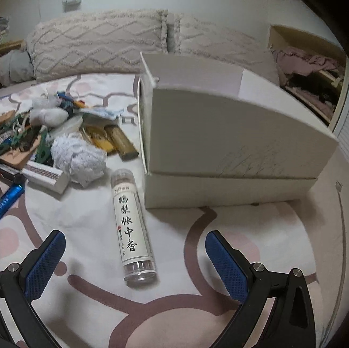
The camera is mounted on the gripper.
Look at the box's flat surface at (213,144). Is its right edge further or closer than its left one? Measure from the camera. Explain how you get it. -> Normal (right, down, forward): x=0.14, y=0.70, z=-0.70
Result: further
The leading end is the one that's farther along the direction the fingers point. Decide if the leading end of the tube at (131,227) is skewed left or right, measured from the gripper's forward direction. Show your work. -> Ends: upper (121,168); lower (143,285)
Axis, lower to upper (right, down, forward): x=-0.33, y=-0.70, z=0.63
Fingers: x=-0.22, y=-0.20, z=0.95
Result: left
